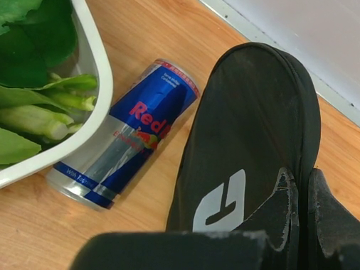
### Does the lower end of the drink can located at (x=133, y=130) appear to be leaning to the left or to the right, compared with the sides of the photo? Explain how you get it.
Ends: lower (x=78, y=201); upper (x=181, y=69)
Result: To the left

